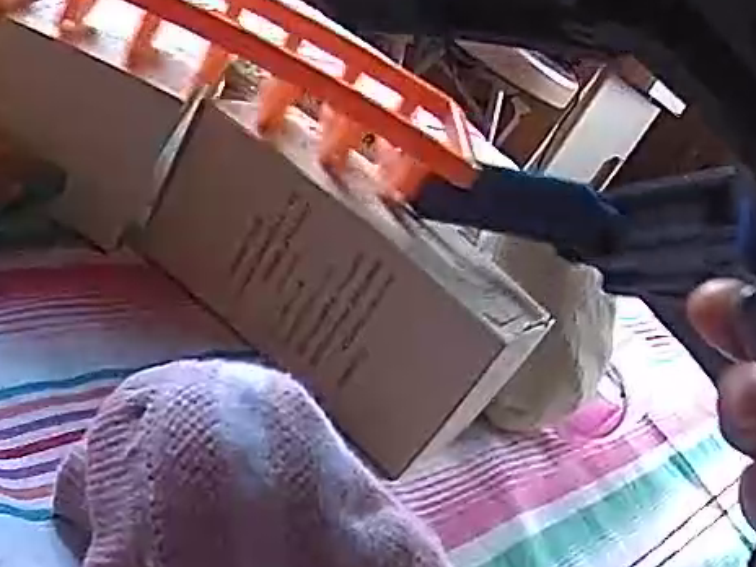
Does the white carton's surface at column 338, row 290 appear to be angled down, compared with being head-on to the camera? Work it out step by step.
Normal (right, down, forward): x=-0.38, y=0.13, z=-0.91
Result: Yes
